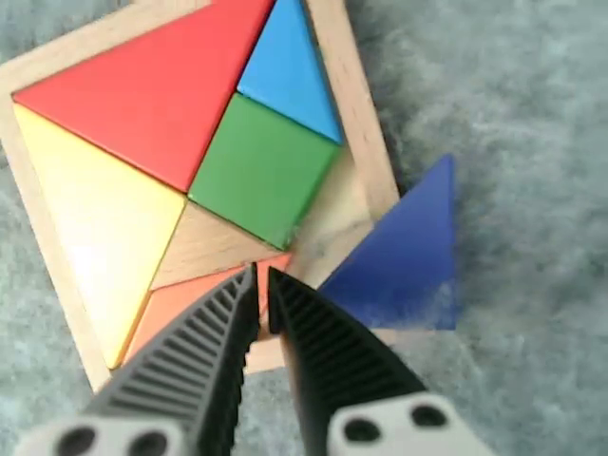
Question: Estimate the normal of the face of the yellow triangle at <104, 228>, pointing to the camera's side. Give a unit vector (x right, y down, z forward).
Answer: [-0.21, 0.16, -0.97]

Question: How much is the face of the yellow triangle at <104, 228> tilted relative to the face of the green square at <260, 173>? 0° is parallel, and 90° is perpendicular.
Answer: 2 degrees

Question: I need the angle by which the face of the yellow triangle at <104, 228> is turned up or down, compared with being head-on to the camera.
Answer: down by 12 degrees

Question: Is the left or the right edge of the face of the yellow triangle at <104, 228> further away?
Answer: left

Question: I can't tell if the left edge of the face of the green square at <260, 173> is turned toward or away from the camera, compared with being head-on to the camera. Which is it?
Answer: away

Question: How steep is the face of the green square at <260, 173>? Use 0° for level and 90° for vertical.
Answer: 1 degree

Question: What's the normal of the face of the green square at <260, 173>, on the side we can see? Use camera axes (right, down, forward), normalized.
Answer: [-0.19, 0.13, -0.97]

